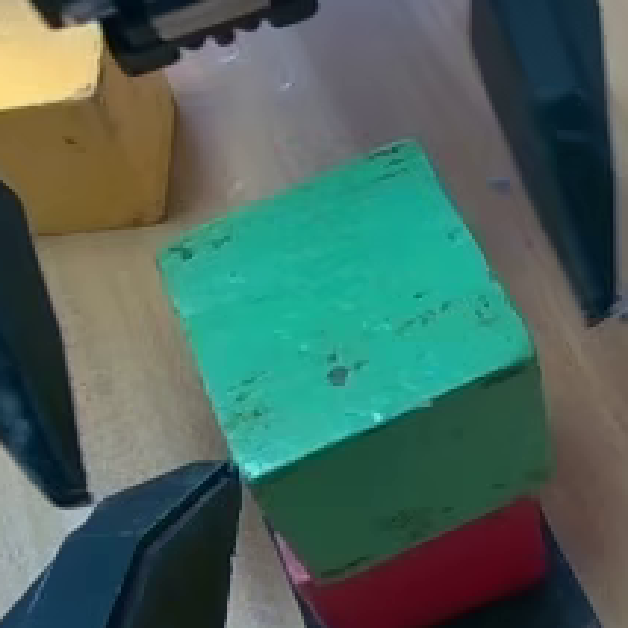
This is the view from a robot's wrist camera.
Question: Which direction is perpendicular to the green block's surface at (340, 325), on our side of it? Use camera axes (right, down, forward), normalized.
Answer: [-0.22, -0.55, -0.80]

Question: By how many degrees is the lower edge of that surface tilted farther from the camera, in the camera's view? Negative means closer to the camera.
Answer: -34

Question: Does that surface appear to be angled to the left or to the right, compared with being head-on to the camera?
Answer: to the left

